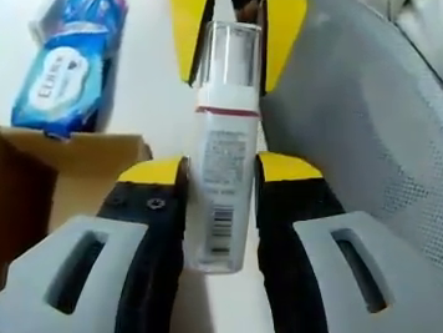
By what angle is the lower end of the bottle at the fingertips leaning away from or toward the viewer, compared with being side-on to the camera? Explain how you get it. Ends: lower column 214, row 274; upper column 233, row 22
Axis, upper to lower (right, down, forward): x=-0.08, y=0.99, z=0.14
Result: 6 deg away
